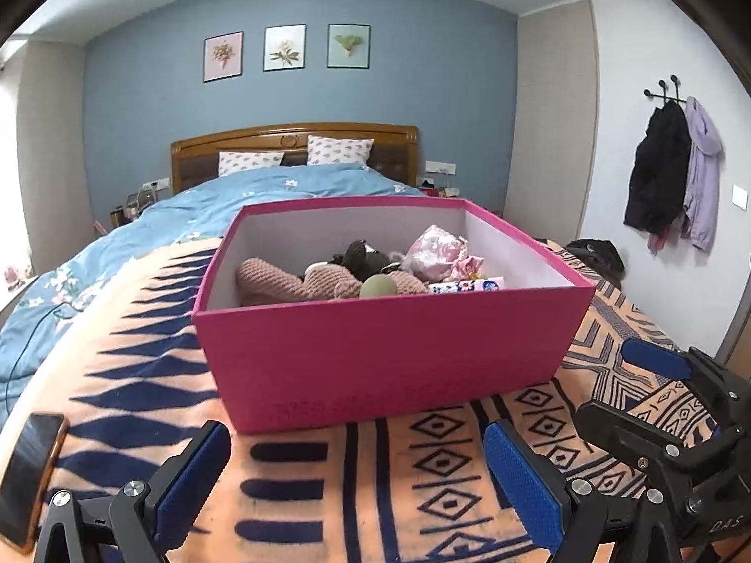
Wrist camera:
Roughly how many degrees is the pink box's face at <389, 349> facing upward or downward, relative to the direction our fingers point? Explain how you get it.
Normal (right, down, forward): x=0.25, y=0.47, z=-0.85
Fingers: x=-0.07, y=-0.09, z=0.99
Result: Down by 23 degrees

